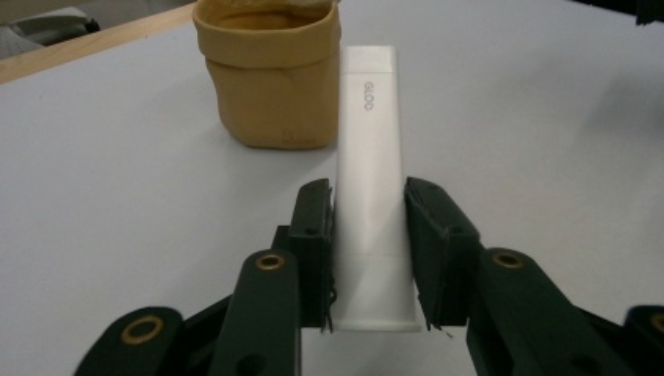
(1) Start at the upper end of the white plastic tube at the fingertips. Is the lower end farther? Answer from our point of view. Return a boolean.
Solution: False
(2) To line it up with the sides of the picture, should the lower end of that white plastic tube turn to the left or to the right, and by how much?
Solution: Turn it to the left by 1 degree
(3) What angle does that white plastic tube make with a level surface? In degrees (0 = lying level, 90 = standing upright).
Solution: 20 degrees
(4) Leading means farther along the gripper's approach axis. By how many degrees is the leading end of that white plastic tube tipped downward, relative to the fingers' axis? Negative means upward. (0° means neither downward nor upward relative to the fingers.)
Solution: -51
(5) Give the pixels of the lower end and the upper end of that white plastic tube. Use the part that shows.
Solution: (373,330) and (367,46)
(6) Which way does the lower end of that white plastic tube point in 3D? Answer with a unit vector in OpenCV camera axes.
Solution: (-0.02, 0.93, -0.36)
